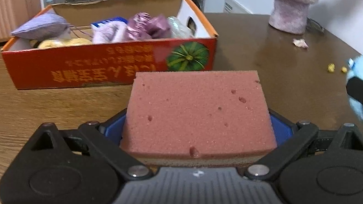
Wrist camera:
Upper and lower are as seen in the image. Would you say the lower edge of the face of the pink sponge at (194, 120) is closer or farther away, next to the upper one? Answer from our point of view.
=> Closer
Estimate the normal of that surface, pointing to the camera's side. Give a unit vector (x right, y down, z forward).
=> (0.01, -0.61, -0.79)
